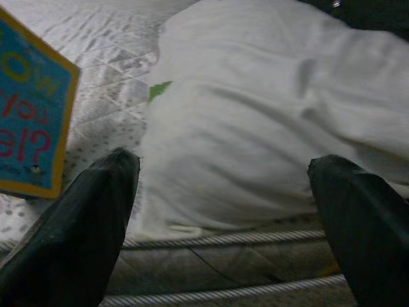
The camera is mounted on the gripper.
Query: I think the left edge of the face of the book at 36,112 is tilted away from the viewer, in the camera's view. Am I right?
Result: no
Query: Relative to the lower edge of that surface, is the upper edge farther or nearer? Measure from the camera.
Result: farther
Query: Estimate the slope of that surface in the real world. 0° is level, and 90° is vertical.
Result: 69°
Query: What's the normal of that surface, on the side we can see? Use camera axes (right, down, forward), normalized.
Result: (0.95, -0.14, -0.29)
